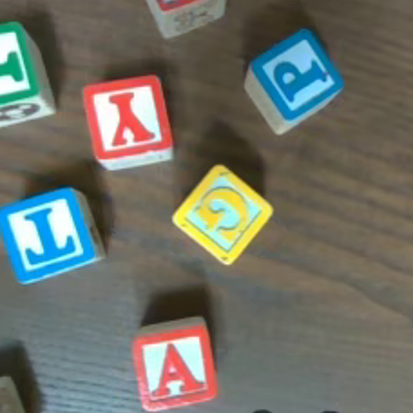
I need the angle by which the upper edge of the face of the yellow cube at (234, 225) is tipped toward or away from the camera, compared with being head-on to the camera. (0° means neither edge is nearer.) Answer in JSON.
{"direction": "away", "degrees": 2}
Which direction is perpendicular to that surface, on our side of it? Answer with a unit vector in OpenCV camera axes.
(0.03, -0.07, -1.00)
